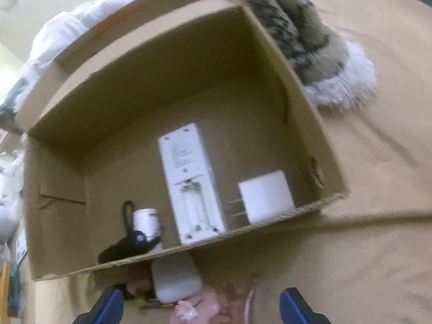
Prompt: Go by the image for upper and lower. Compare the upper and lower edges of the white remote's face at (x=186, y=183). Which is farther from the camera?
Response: upper

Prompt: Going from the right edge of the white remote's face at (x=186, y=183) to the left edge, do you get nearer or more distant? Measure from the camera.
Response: more distant

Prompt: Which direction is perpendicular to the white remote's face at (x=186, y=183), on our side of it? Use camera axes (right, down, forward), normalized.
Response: (-0.27, -0.30, -0.91)

